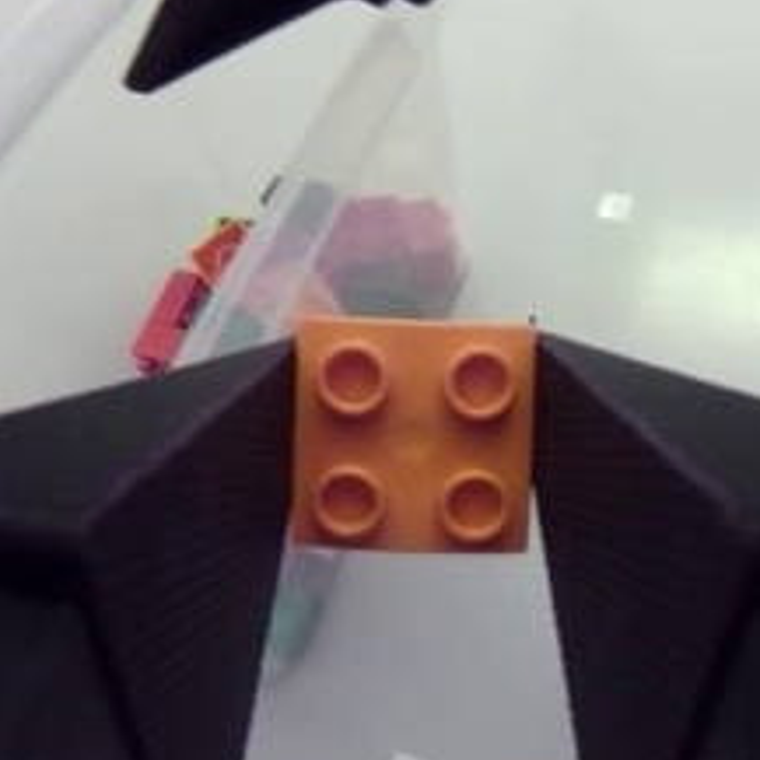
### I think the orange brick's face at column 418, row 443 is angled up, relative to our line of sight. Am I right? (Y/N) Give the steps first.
Normal (right, down, forward): [-0.09, 0.12, -0.99]
Result: N

